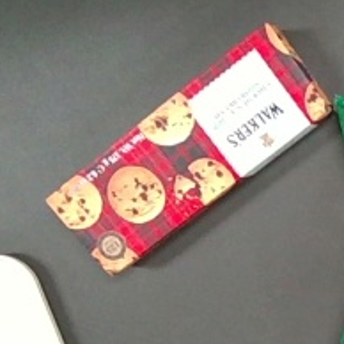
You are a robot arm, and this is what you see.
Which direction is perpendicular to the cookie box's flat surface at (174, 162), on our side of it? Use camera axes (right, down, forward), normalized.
[-0.32, 0.15, -0.94]
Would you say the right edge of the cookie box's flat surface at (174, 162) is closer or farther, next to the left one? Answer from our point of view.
closer
